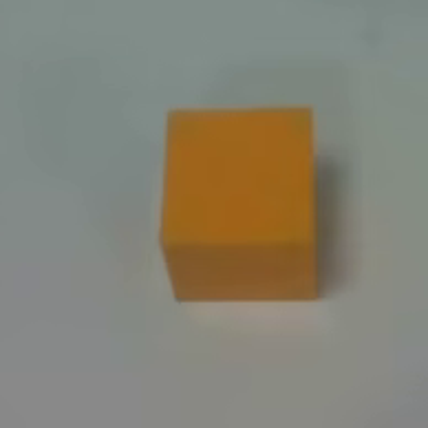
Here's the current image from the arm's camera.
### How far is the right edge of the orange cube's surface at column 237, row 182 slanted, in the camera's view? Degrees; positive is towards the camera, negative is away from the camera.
5

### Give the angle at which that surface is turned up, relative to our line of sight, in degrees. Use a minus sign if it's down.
27

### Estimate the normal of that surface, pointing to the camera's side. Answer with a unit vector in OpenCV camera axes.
x=-0.10, y=-0.44, z=-0.89

